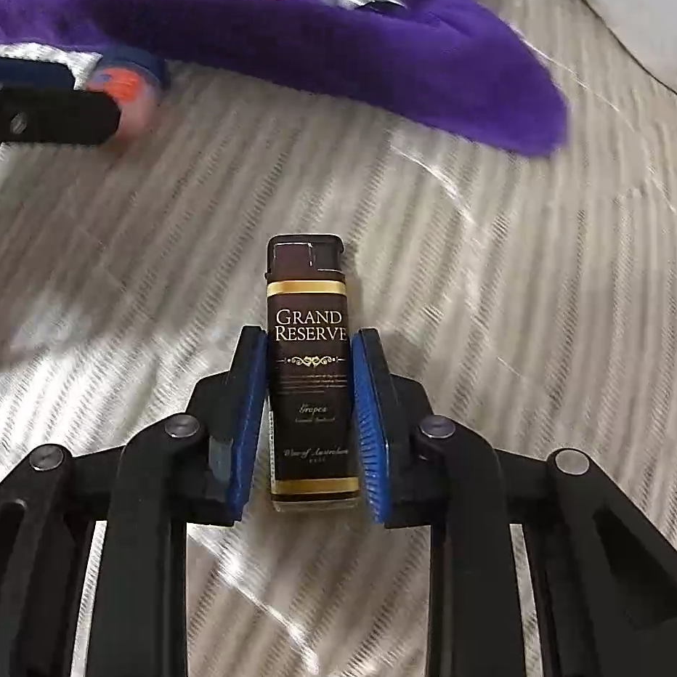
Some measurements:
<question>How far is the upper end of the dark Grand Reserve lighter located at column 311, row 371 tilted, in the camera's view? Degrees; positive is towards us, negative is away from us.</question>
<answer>-8</answer>
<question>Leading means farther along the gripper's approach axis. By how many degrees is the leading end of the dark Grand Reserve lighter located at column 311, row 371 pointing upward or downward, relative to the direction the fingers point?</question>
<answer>49° up</answer>
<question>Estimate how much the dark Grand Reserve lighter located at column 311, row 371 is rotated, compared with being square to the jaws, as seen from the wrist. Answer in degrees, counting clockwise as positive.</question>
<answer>-4</answer>
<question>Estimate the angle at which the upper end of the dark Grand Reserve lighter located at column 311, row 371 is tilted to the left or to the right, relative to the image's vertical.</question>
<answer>3° left</answer>
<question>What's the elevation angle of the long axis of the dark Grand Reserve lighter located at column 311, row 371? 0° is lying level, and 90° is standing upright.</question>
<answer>1°</answer>
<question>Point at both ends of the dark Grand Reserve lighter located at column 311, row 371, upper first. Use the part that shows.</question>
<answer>column 304, row 234 and column 318, row 507</answer>
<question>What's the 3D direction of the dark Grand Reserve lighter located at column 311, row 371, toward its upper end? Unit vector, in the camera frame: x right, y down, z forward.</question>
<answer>[-0.07, -0.98, 0.20]</answer>
